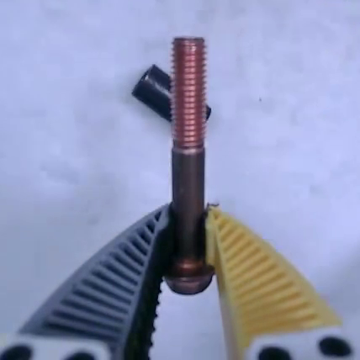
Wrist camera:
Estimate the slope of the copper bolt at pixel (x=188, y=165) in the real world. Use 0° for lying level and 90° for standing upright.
4°
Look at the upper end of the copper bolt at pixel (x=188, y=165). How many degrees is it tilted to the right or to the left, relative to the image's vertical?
0°
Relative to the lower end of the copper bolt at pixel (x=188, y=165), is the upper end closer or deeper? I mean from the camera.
closer
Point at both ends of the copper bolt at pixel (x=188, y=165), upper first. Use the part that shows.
(x=187, y=38) and (x=189, y=294)
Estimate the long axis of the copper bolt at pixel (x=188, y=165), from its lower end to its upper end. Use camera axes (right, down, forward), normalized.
(-0.02, -0.90, -0.43)
